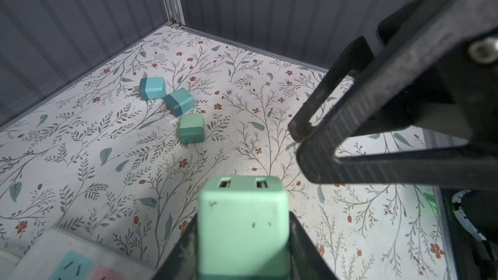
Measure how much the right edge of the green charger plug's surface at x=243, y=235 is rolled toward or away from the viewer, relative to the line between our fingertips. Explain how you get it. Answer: Normal (right, down, forward): (0.02, 0.00, -1.00)
Line between the fingertips: (1.00, -0.01, 0.04)
Result: 1° toward
